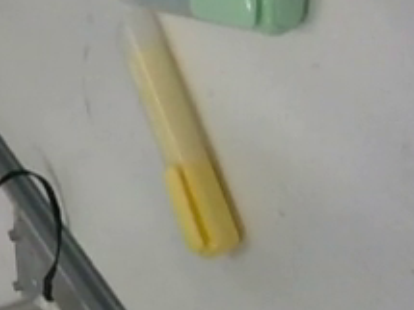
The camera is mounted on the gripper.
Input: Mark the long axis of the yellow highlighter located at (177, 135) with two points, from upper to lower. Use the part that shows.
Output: (133, 9) and (218, 255)
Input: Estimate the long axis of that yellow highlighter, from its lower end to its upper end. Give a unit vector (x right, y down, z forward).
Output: [-0.34, -0.89, 0.32]
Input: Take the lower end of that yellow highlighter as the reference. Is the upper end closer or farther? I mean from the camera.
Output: farther
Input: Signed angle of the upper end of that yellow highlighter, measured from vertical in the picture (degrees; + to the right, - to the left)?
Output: -19
